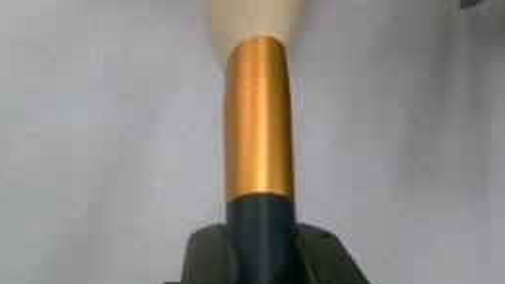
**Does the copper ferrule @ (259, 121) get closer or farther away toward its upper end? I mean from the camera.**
Farther away

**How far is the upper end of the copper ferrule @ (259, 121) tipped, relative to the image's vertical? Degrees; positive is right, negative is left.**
0

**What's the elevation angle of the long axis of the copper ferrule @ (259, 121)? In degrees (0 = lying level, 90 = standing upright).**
9 degrees

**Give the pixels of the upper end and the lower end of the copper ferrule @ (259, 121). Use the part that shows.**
(260, 36) and (259, 200)

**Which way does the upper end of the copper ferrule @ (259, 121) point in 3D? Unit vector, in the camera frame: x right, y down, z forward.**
[0.00, -0.84, 0.54]

